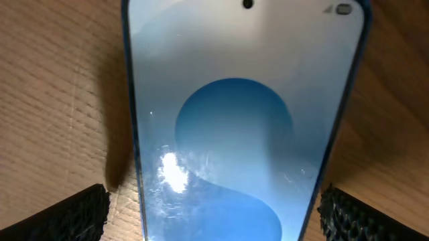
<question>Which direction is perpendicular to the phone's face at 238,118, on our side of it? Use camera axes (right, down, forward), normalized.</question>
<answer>(-0.01, 0.39, -0.92)</answer>
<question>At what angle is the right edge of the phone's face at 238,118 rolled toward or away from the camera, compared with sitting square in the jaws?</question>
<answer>0 degrees</answer>
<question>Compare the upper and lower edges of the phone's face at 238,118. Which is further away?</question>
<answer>lower</answer>
